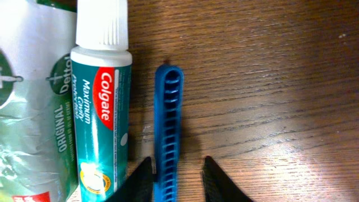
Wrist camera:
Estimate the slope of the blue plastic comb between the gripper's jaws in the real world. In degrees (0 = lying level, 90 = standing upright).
1°
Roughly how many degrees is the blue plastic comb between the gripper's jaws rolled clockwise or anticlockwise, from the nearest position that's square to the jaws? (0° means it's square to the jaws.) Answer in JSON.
{"direction": "clockwise", "degrees": 2}
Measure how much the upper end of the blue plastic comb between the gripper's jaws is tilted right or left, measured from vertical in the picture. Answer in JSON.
{"direction": "right", "degrees": 2}
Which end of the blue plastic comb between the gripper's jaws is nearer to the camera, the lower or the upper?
the upper end
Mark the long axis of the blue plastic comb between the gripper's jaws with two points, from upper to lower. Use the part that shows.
[170, 64] and [166, 201]
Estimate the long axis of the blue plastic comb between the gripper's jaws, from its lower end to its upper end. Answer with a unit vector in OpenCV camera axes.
x=0.05, y=-0.94, z=-0.34
